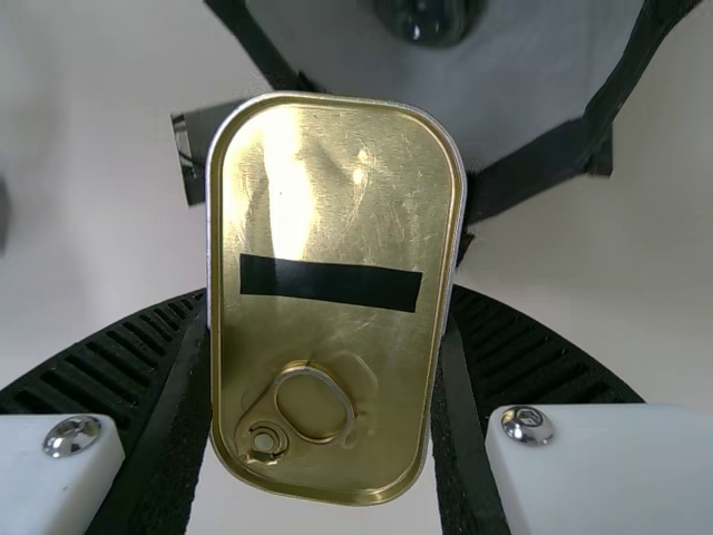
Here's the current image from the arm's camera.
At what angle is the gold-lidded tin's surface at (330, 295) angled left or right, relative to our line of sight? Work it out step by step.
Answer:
Normal (right, down, forward): x=-0.07, y=0.16, z=-0.98
Result: 7° left.
